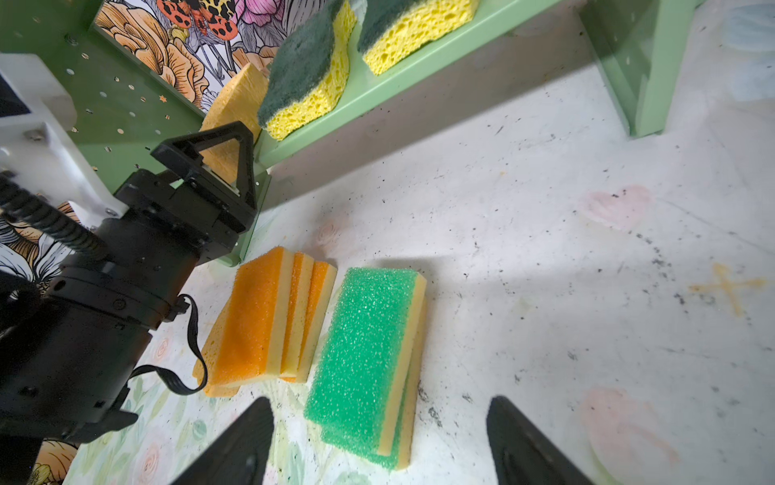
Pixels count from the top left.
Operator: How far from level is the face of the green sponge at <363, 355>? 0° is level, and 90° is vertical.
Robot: 1°
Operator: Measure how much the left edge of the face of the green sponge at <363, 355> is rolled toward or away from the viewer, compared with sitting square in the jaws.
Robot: Away from the viewer by 32°
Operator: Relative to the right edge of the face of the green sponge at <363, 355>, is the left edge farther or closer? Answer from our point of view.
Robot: Farther
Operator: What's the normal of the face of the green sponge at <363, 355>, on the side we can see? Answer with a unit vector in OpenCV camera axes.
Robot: (-0.51, -0.47, -0.72)
